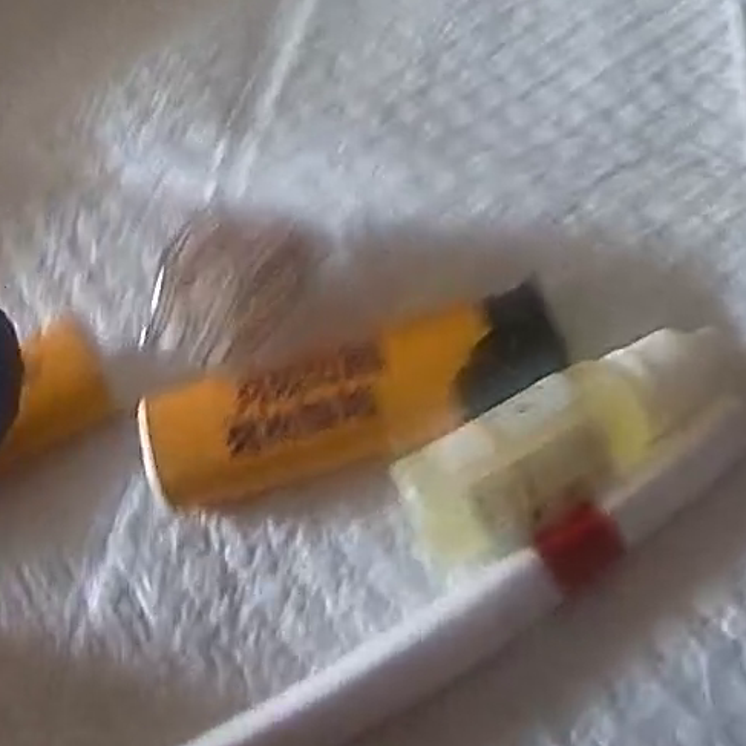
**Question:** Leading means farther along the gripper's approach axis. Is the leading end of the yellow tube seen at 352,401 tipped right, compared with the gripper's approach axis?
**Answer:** Yes

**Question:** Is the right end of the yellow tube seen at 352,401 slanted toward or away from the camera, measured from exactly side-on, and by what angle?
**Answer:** Toward the camera by 1 degree

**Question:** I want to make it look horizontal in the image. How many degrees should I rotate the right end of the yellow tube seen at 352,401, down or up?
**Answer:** Turn it down by 20 degrees

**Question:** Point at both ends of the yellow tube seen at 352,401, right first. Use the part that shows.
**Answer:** 555,320 and 147,471

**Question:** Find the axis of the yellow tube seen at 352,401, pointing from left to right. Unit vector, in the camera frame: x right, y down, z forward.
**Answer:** (0.93, -0.36, 0.01)

